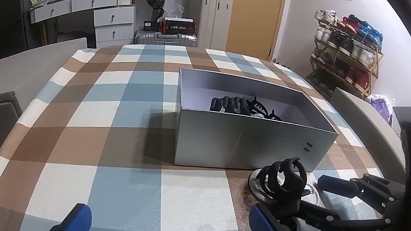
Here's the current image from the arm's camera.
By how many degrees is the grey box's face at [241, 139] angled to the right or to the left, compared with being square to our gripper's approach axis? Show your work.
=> Normal (right, down, forward): (0.12, 0.55, -0.83)
Fingers: (-0.20, -0.07, 0.98)
Result: left by 2 degrees
